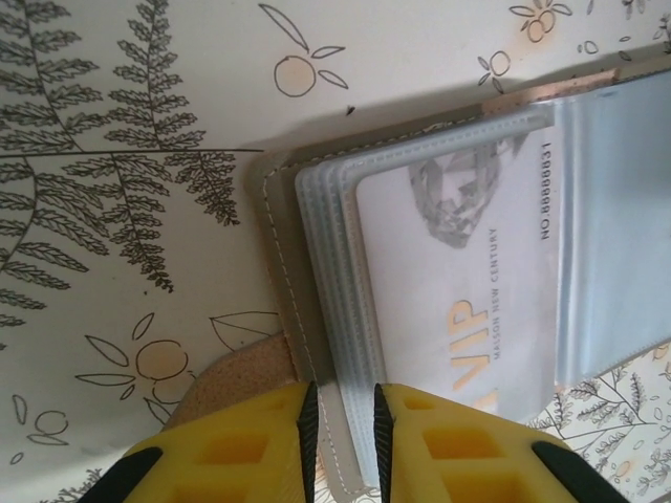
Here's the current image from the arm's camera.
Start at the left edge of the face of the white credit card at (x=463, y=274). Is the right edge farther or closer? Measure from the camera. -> Farther.
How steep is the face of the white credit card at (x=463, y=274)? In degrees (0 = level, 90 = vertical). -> 1°.
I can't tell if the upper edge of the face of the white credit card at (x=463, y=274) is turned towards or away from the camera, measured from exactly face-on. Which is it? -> Towards.
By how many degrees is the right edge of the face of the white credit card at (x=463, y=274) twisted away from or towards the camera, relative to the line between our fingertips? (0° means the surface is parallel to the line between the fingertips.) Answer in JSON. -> {"direction": "away", "degrees": 22}
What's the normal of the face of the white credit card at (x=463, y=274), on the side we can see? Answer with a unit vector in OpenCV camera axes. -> x=0.36, y=0.28, z=-0.89
